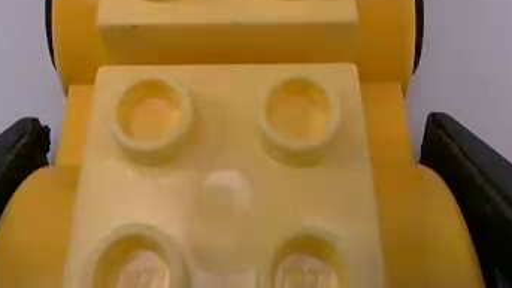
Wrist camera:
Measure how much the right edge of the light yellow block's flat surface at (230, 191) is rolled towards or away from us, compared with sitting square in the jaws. 3 deg towards
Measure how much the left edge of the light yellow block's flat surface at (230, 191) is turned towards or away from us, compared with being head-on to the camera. 4 deg away
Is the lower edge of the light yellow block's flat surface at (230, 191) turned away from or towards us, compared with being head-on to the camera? towards
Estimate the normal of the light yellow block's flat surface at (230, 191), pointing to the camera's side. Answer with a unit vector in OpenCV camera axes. x=-0.03, y=-0.33, z=-0.94
